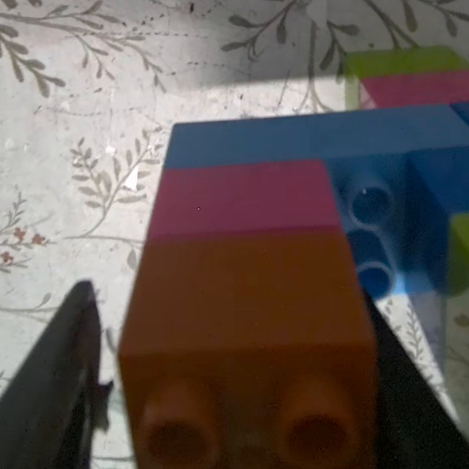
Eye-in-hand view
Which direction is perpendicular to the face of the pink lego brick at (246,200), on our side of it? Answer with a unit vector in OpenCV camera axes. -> x=-0.06, y=-0.78, z=-0.62
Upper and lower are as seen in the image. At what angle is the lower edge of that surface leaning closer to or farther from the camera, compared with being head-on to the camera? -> 54° closer.
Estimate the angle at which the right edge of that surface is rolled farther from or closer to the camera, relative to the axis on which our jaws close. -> 3° closer.
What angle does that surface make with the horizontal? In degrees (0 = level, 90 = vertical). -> 87°.
